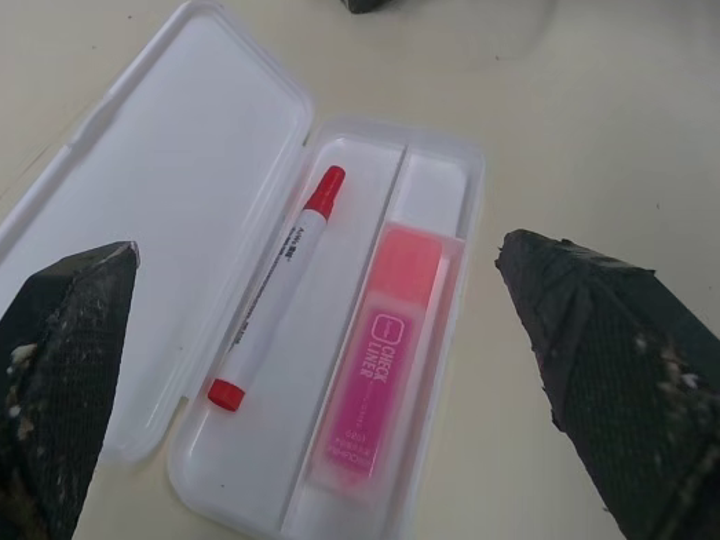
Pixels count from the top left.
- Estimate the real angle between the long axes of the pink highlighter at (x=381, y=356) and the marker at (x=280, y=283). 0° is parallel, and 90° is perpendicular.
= 3 degrees
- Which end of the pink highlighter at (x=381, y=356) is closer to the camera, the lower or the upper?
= The lower end
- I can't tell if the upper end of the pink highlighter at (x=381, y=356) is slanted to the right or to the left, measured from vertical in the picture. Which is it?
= To the right
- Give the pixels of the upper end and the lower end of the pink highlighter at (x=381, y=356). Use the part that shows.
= (x=417, y=230) and (x=340, y=493)
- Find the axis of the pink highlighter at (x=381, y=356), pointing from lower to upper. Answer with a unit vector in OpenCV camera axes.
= [0.29, -0.83, 0.48]
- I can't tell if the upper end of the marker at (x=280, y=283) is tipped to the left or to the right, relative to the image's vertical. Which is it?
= To the right
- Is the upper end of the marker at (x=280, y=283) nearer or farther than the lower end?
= Farther
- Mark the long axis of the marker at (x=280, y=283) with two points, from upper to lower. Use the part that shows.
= (x=336, y=166) and (x=220, y=406)
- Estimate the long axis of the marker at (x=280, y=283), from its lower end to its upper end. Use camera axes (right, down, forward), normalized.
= [0.33, -0.82, 0.47]
